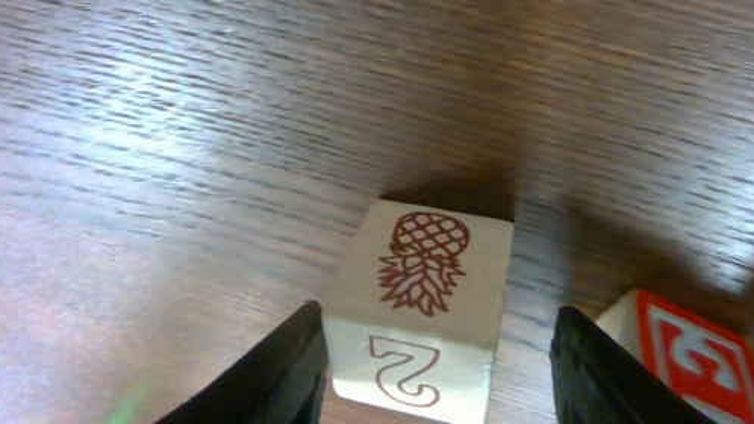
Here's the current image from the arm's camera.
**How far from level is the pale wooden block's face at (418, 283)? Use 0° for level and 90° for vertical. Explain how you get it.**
Normal (right, down, forward): (-0.04, -0.73, -0.69)
Up: (-0.31, 0.65, -0.70)
Result: 89 degrees

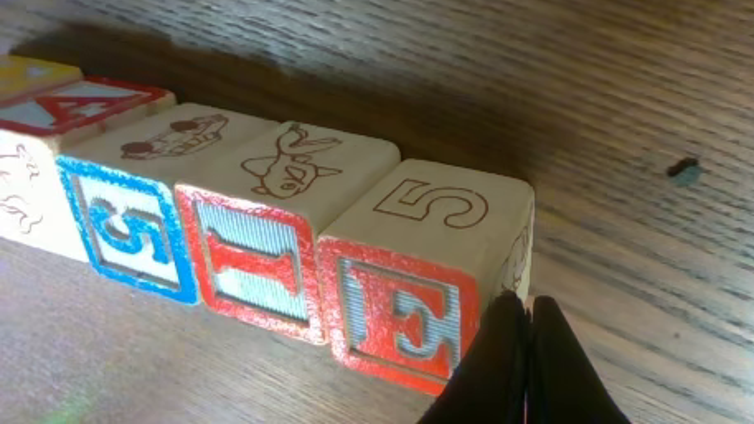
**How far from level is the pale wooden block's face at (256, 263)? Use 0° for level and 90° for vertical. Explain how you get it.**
Normal (right, down, forward): (-0.49, 0.47, -0.73)
Up: (-0.51, 0.50, -0.70)
Result: 2 degrees

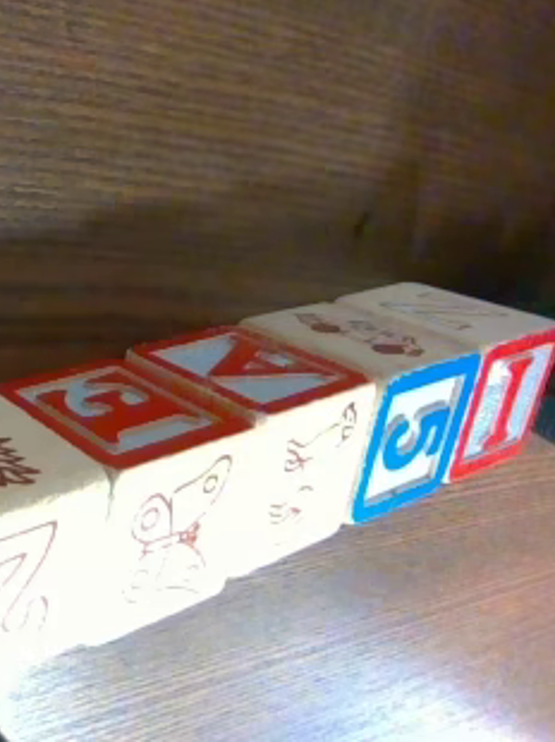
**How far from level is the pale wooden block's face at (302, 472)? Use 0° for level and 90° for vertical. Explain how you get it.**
Normal (right, down, forward): (0.80, 0.31, -0.52)
Up: (0.79, 0.35, -0.51)
Result: 3 degrees

